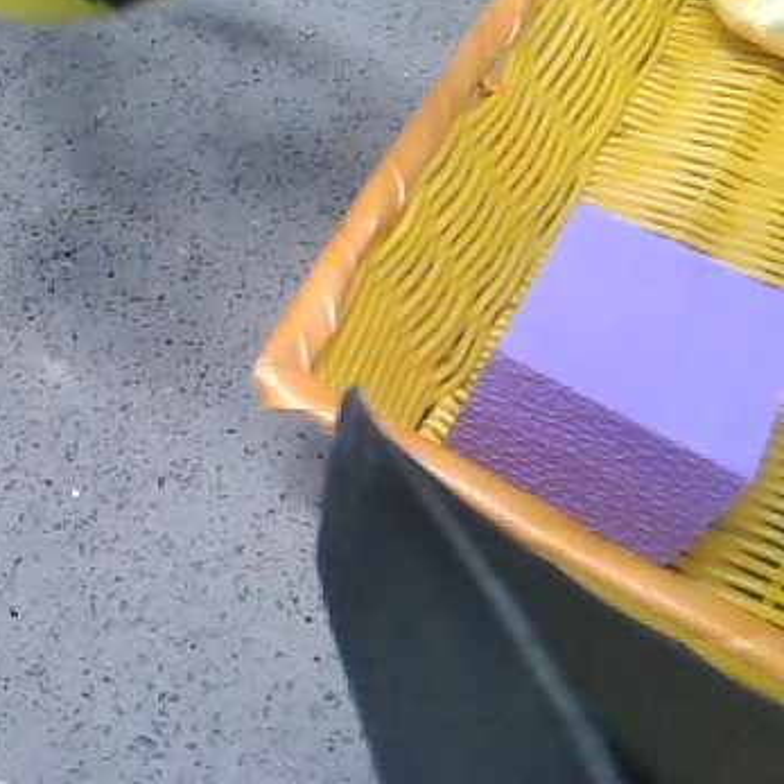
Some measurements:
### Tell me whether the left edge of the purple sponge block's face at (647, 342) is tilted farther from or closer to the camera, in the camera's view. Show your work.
Normal (right, down, forward): x=0.23, y=-0.52, z=-0.82
Result: closer

